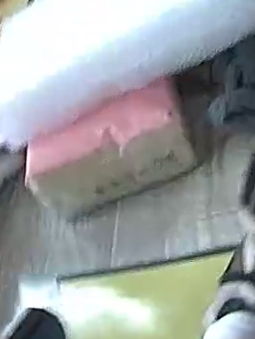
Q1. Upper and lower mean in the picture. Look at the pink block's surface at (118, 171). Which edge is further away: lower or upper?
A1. The lower edge

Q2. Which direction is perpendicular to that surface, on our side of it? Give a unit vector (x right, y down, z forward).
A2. (0.05, 0.70, -0.71)

